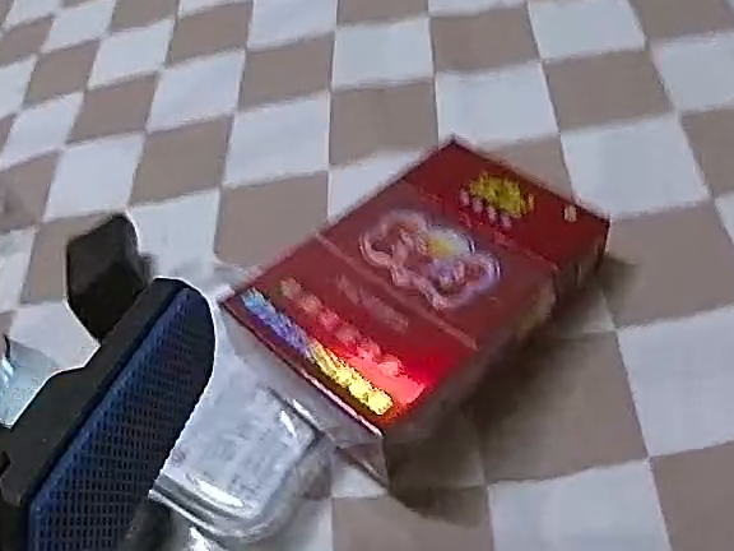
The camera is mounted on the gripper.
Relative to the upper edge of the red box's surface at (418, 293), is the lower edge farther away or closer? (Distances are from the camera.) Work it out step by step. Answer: Normal (right, down, forward): x=-0.06, y=-0.65, z=-0.76
Result: Closer.
